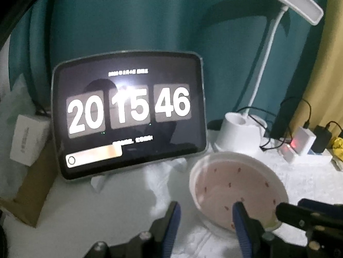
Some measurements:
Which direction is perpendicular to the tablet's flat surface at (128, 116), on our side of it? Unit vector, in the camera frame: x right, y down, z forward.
[0.32, 0.00, -0.95]

